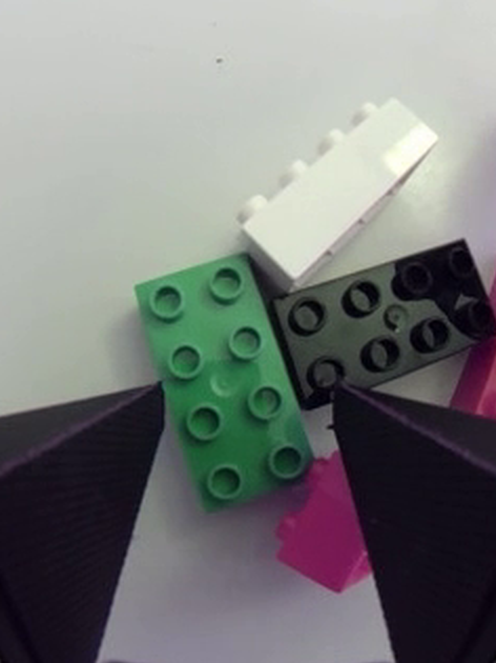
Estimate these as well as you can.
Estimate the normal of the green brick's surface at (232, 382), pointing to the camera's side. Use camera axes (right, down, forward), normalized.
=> x=0.06, y=-0.14, z=-0.99
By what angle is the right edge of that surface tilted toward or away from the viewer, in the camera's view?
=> 1° away.
